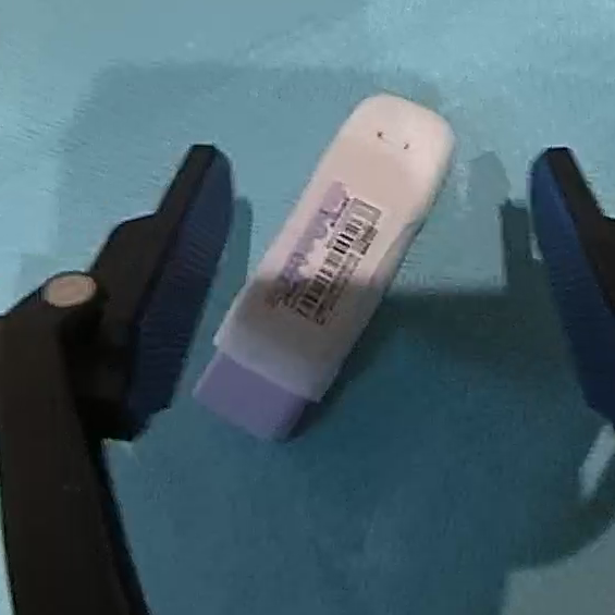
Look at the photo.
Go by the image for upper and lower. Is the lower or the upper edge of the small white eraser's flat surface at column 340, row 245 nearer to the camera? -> The lower edge
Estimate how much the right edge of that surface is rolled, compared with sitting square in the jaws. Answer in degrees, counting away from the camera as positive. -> 0
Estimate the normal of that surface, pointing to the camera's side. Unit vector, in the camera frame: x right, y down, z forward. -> [-0.10, -0.15, -0.98]
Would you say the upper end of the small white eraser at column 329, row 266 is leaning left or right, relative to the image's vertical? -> Right
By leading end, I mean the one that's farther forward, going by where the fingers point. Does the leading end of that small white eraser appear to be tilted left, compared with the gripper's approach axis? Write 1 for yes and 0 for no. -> 0
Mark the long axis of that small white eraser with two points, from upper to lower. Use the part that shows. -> column 421, row 105 and column 234, row 423
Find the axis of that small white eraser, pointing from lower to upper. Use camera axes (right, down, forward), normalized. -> [0.50, -0.86, 0.07]
